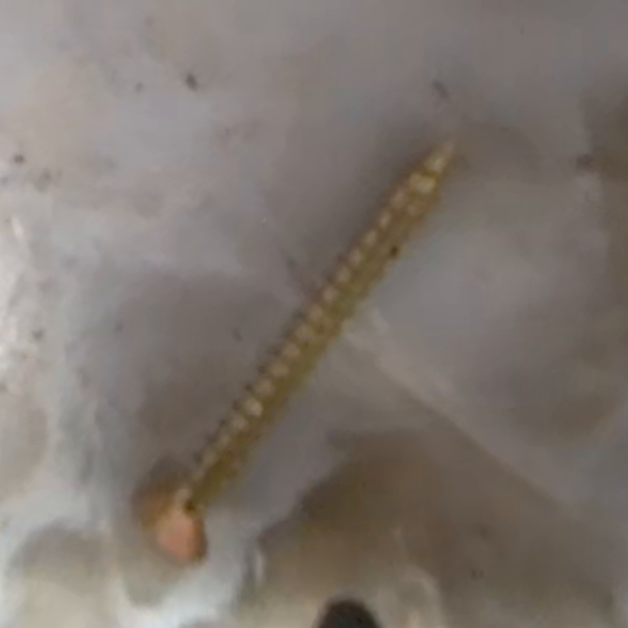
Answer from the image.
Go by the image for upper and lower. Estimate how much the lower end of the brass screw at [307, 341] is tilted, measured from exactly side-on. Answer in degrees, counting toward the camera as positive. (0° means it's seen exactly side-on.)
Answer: -24
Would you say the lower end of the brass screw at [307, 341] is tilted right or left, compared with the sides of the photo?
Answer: left
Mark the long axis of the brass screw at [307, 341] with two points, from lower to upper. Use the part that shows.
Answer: [155, 544] and [451, 147]
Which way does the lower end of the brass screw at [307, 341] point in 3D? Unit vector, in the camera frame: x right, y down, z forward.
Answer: [-0.59, 0.71, 0.38]
